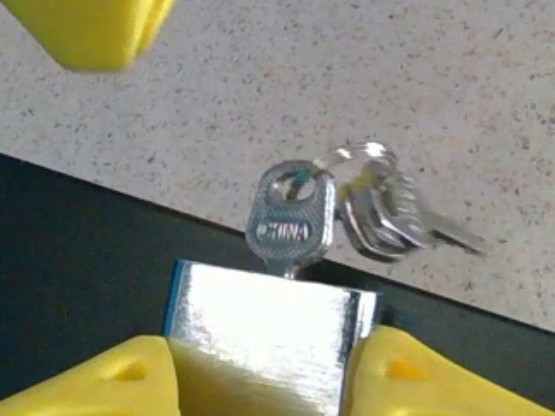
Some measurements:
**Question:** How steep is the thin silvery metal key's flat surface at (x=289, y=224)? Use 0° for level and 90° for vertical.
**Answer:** 6 degrees

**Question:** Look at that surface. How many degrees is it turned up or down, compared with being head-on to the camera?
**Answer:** up by 14 degrees

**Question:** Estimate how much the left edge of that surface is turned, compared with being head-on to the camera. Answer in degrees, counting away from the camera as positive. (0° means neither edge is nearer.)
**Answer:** 17

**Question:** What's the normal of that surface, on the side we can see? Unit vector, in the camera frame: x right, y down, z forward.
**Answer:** (-0.30, -0.25, -0.92)

